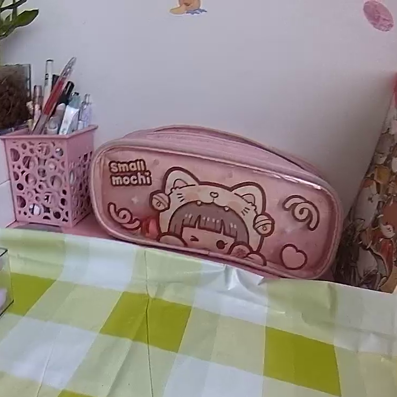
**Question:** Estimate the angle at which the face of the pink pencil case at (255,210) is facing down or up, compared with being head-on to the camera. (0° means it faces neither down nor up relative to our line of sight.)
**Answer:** Down by 15 deg

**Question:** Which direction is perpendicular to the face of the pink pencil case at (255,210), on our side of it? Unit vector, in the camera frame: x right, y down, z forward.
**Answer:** [-0.05, 0.23, -0.97]

